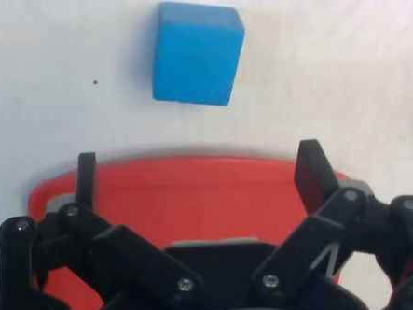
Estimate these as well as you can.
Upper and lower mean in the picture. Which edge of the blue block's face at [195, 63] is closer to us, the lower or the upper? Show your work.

Normal (right, down, forward): (0.04, 0.48, -0.88)
Result: Upper.

